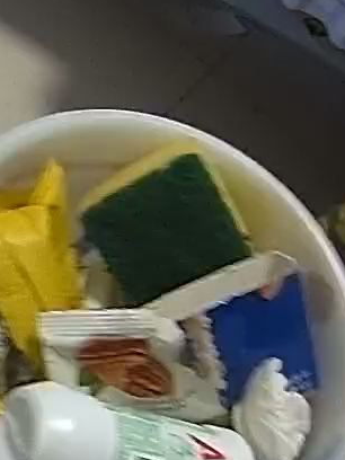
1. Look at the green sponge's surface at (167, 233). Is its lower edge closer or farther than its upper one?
farther
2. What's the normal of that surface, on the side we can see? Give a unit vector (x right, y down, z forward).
[-0.01, 0.27, -0.96]
